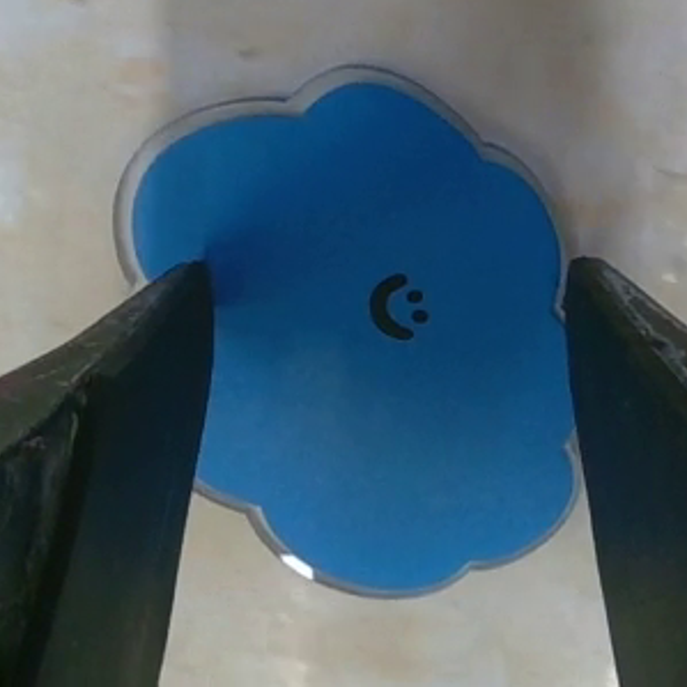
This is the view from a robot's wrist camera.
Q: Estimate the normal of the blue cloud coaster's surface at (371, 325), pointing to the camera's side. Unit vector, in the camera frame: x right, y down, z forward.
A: x=-0.10, y=0.46, z=-0.88
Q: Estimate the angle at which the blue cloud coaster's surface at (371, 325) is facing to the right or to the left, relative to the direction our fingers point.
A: left by 3°
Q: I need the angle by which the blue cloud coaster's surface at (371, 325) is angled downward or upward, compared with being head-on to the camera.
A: down by 27°
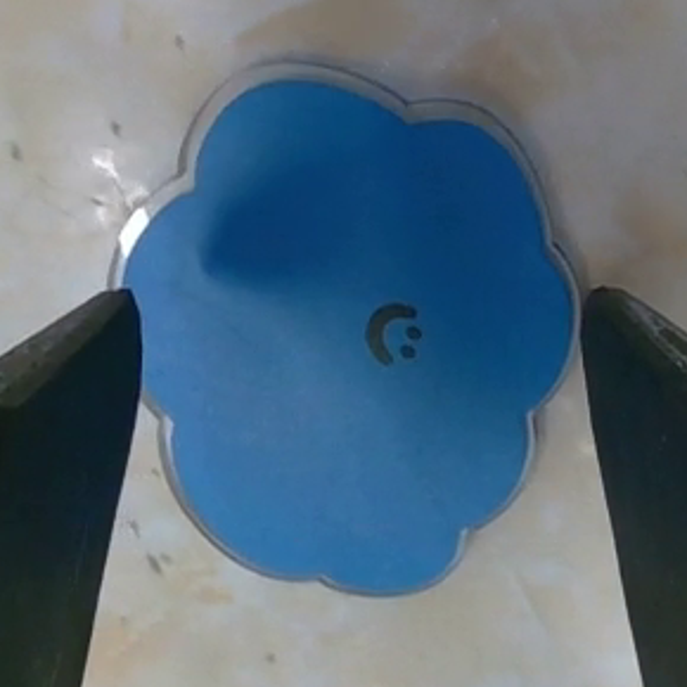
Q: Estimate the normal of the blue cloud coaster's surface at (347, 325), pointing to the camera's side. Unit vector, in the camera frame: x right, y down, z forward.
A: x=-0.27, y=0.41, z=-0.87
